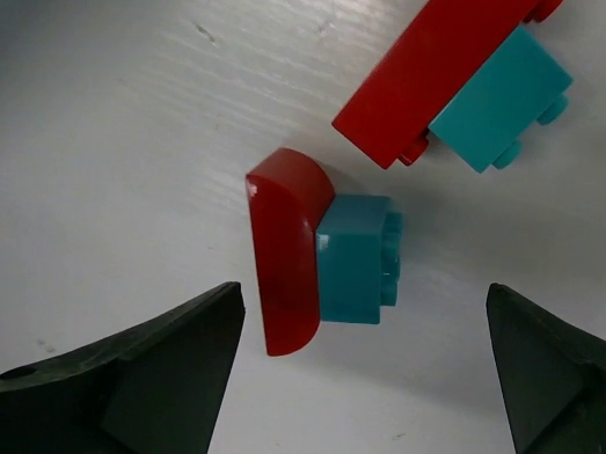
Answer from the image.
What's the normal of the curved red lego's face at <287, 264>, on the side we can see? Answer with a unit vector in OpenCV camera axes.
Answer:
[-0.24, 0.39, -0.89]
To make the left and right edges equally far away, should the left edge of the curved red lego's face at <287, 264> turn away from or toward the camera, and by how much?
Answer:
turn it toward the camera by 17°
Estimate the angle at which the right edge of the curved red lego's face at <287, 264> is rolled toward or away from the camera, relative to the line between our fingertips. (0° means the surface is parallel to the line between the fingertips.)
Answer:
toward by 5°
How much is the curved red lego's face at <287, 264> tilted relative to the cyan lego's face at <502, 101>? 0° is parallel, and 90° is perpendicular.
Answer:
0°
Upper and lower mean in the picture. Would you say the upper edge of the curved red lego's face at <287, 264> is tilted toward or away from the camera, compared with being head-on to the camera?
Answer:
toward
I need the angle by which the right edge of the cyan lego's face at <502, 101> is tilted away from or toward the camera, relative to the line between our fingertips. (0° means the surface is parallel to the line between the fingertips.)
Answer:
toward by 4°
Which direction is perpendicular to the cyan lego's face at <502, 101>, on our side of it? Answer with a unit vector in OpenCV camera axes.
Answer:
[-0.24, 0.40, -0.89]
